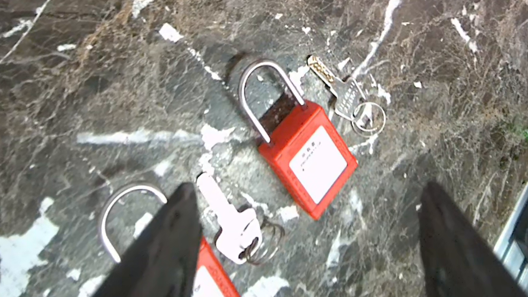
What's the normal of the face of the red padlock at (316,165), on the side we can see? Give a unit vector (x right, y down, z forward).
(0.43, 0.28, -0.86)
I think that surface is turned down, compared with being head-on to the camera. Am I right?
Yes
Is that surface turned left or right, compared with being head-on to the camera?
Right
